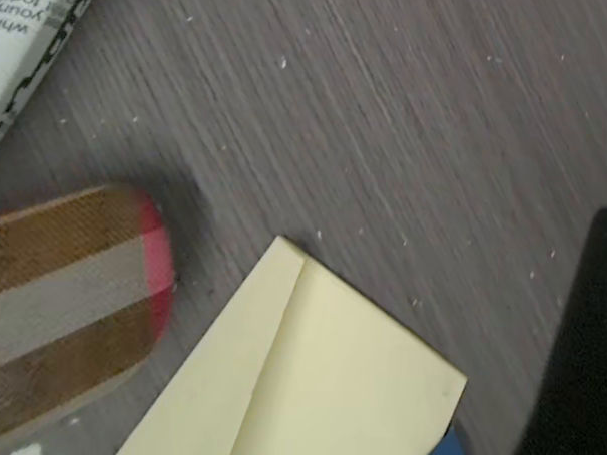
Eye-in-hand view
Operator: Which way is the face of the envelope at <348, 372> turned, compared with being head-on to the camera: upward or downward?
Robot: Downward
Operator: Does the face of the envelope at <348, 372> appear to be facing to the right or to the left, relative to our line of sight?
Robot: To the right
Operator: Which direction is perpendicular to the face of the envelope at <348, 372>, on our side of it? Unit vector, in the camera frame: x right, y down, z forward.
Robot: x=0.24, y=0.11, z=-0.96
